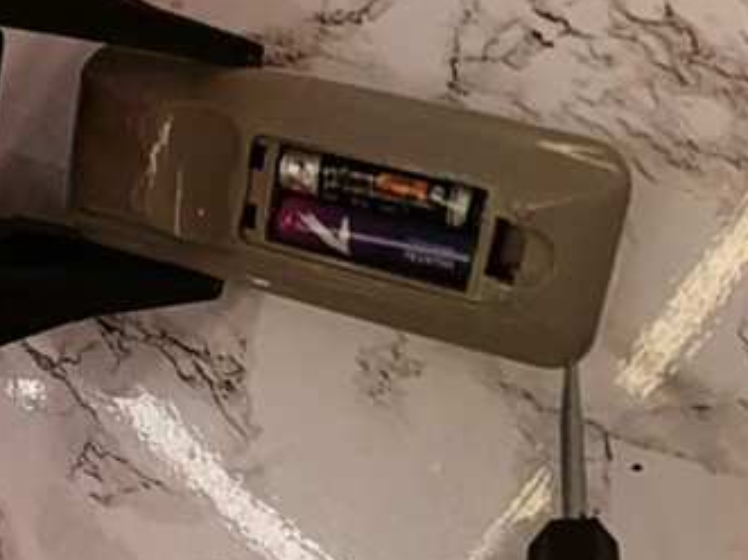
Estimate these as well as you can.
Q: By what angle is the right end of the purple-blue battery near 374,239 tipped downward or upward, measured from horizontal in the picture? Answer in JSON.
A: {"direction": "down", "degrees": 14}
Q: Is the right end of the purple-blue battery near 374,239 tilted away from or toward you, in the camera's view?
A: toward
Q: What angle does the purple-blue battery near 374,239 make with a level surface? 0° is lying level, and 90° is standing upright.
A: 5 deg
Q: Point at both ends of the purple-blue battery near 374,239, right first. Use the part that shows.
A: 473,263 and 275,214
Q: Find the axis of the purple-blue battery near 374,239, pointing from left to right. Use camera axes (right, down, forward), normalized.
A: [0.94, 0.24, -0.23]
